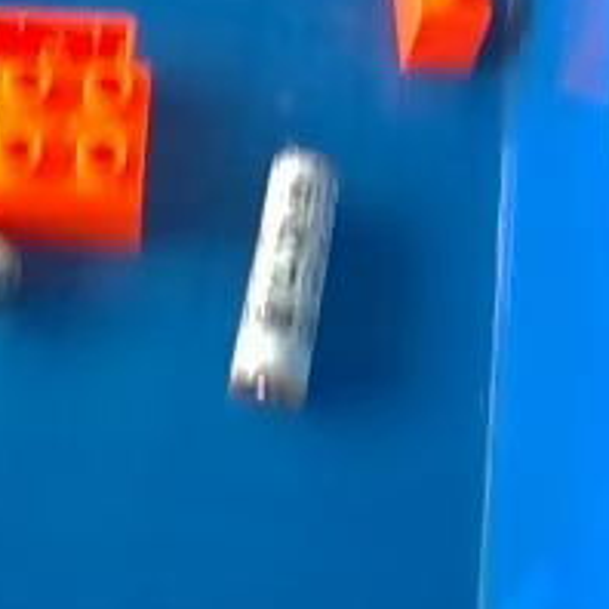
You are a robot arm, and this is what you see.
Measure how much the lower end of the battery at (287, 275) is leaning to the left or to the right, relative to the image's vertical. 10° left
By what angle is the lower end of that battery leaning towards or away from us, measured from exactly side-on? 27° towards
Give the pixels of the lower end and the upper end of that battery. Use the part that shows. (263, 402) and (310, 149)
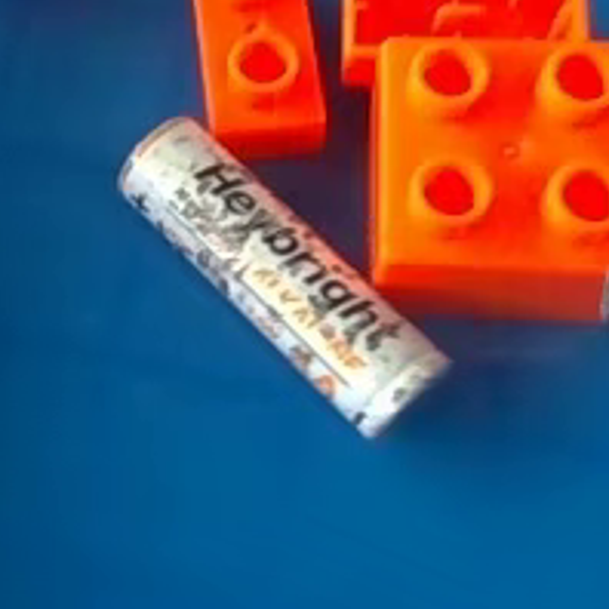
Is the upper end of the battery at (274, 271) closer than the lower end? no
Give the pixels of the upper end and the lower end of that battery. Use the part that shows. (144, 138) and (408, 408)
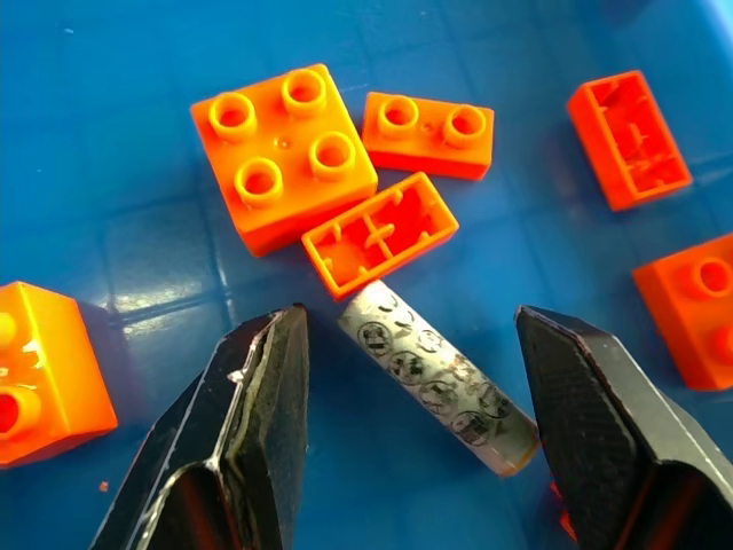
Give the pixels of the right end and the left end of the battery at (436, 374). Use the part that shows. (530, 460) and (353, 298)
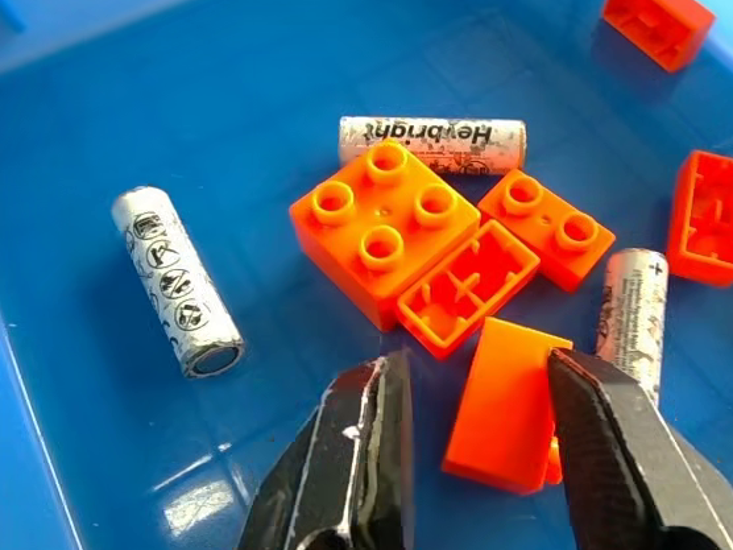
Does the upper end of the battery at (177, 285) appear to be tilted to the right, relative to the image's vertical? no
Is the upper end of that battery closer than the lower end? no
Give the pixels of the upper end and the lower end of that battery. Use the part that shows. (134, 189) and (217, 374)
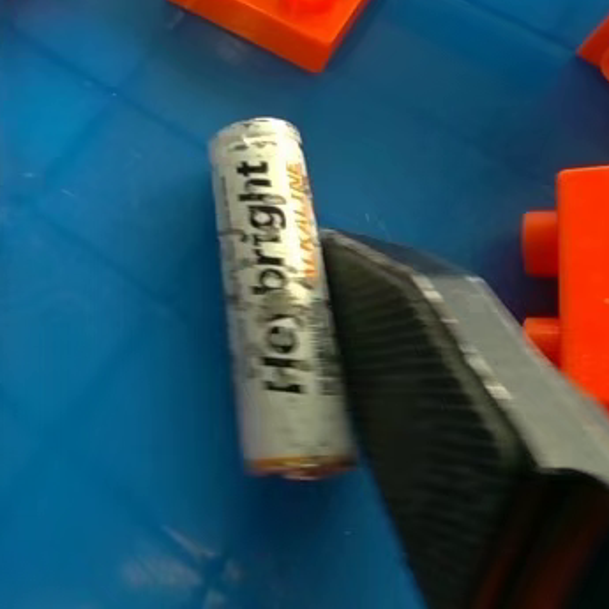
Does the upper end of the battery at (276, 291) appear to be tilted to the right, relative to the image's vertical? no
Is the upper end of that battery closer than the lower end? no
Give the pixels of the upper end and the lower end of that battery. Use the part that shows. (251, 119) and (302, 477)
